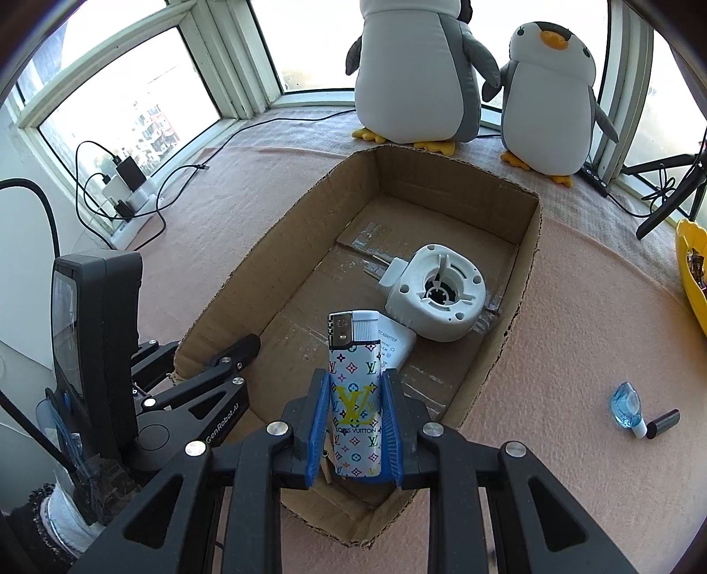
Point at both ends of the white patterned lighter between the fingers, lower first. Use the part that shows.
(x=358, y=477) and (x=352, y=310)
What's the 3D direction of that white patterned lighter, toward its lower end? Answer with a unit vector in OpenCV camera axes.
(0.03, 0.97, -0.22)
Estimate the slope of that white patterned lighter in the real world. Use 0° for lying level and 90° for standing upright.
19 degrees
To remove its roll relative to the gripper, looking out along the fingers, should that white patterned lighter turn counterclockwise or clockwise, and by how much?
turn it 2 degrees CW
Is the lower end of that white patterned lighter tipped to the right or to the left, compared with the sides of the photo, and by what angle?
2 degrees right
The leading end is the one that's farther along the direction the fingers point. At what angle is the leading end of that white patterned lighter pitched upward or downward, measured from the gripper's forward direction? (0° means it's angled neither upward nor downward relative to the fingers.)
66 degrees up
